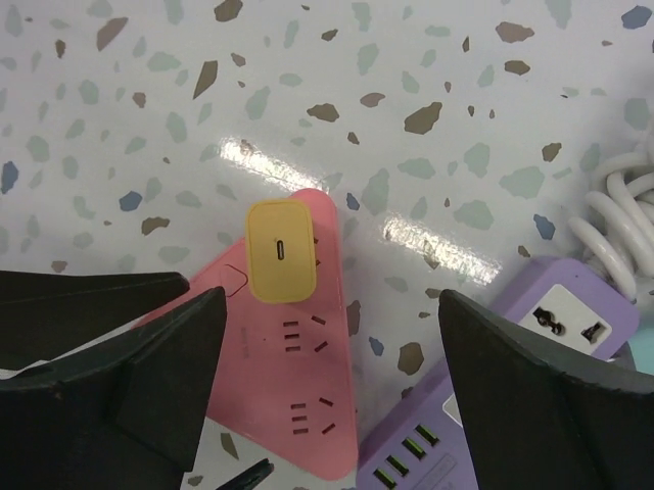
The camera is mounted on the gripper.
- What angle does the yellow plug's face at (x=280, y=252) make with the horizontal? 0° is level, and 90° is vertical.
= 8°
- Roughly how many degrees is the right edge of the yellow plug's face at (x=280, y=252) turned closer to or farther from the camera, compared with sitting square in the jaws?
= Farther by 1°
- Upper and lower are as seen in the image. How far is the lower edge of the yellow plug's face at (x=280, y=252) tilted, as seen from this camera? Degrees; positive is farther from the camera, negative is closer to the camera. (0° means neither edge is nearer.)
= -1
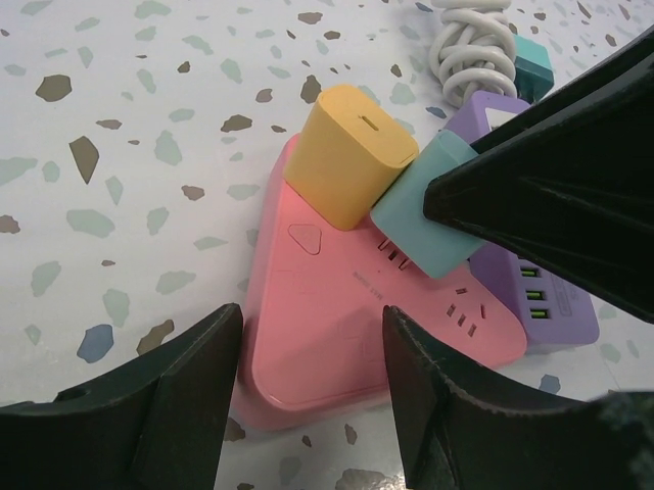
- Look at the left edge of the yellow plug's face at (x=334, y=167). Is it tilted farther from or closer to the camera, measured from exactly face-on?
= Farther
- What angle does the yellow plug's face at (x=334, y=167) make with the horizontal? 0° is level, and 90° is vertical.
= 74°
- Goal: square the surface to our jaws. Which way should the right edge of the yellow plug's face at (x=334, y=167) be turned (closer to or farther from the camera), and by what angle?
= Turn it farther from the camera by 31°
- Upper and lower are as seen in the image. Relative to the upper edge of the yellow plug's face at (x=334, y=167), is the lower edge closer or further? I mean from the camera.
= Further
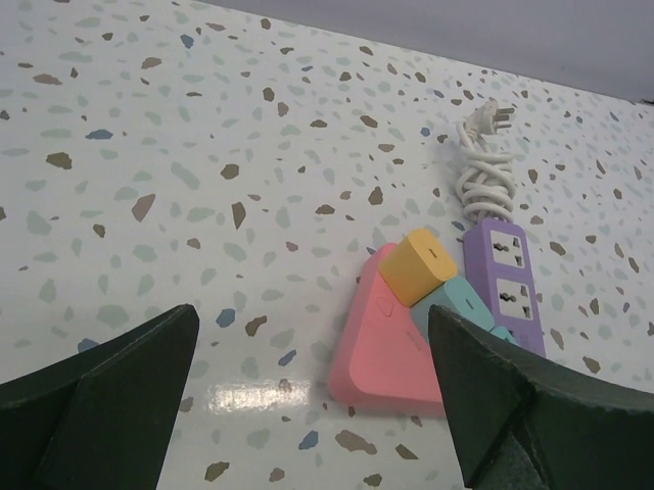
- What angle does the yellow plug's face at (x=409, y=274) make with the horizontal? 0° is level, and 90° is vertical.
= 75°
